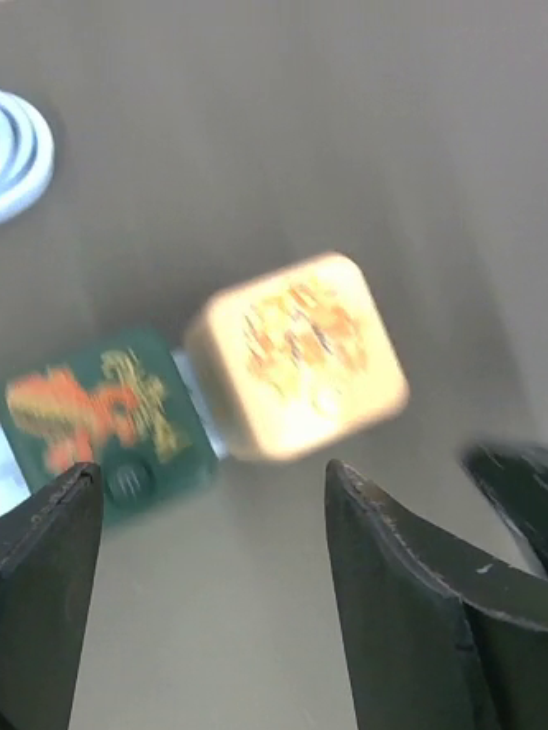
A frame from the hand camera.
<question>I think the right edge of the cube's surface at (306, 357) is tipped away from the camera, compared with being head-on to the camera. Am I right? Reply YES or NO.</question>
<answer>YES</answer>
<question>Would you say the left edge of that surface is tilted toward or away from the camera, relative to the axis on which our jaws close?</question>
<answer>Toward the camera</answer>
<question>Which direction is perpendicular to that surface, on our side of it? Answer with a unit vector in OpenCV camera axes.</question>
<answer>(0.26, -0.14, -0.96)</answer>
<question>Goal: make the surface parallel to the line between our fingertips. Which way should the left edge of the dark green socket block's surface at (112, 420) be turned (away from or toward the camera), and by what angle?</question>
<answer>Turn it away from the camera by 11 degrees</answer>
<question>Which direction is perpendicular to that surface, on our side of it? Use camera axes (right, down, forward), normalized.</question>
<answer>(0.27, -0.15, -0.95)</answer>
